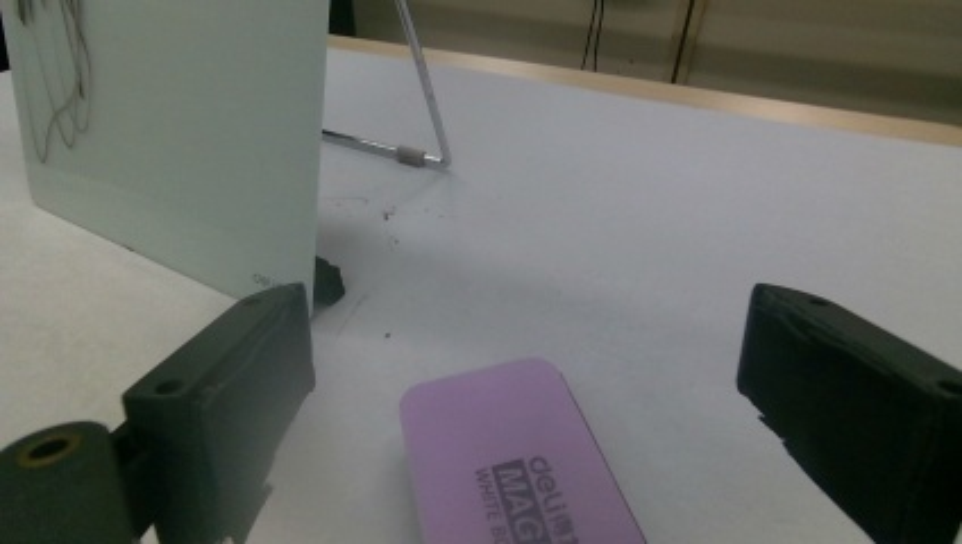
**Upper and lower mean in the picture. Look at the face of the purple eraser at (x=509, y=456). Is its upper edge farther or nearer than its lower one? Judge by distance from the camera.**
Farther.

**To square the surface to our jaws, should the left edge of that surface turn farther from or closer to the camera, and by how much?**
Turn it 2° closer to the camera.

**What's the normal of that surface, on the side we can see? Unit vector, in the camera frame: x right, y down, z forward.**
x=-0.03, y=-0.76, z=-0.65

